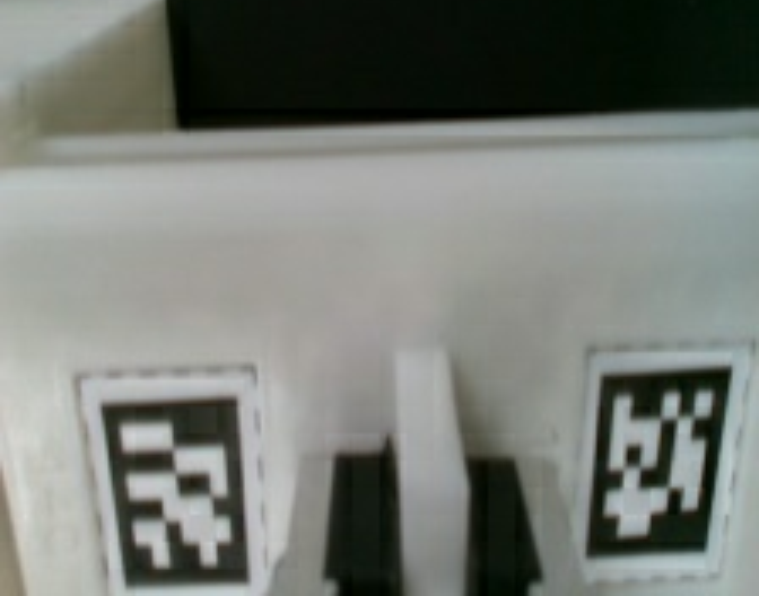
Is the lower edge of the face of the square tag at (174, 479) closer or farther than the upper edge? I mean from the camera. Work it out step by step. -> Normal (right, down, forward): (0.02, 0.43, -0.90)
Result: farther
